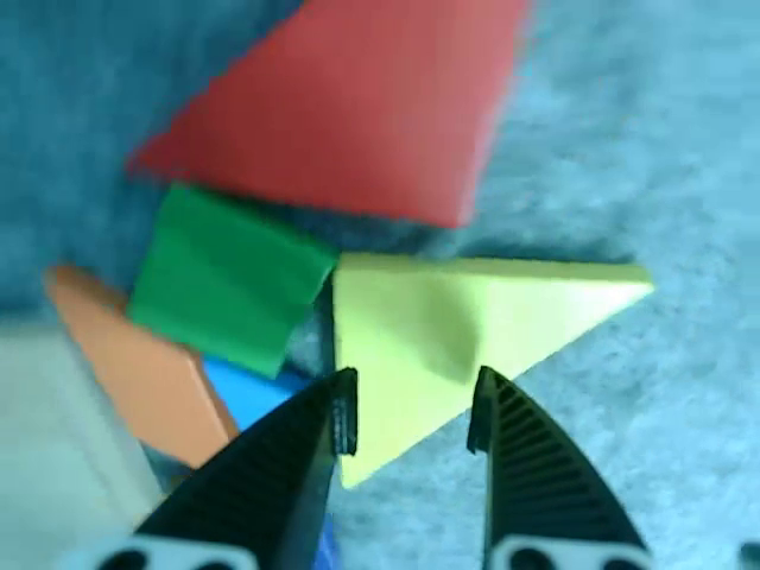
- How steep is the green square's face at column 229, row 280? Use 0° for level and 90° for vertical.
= 2 degrees
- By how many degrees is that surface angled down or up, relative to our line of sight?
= Down by 28 degrees
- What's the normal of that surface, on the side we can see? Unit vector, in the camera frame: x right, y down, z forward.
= x=-0.05, y=0.46, z=-0.89
